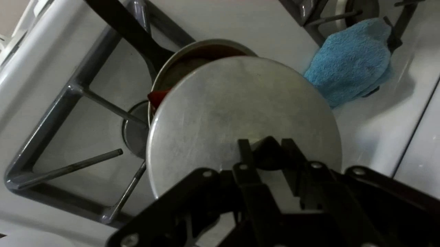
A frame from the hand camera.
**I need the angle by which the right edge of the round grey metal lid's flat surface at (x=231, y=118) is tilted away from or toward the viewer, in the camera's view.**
10 degrees away

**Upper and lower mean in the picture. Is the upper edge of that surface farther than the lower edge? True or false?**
true

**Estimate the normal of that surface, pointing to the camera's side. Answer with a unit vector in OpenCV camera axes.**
[0.13, -0.13, -0.98]

